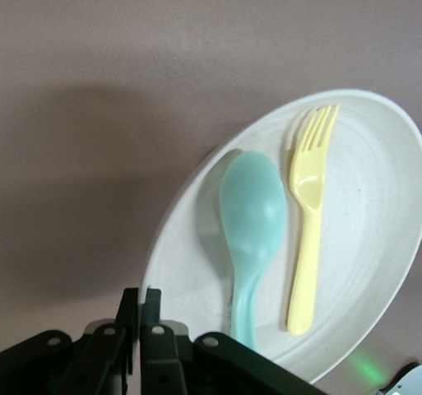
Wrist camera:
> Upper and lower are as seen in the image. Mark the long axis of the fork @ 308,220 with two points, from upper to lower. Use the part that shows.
312,106 and 304,337
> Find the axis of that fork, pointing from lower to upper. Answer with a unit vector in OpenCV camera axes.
(-0.09, -0.91, -0.41)
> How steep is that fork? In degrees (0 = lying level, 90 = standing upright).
3 degrees
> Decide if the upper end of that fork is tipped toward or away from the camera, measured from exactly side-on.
toward the camera
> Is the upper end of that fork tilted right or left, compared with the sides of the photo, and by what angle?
2 degrees right
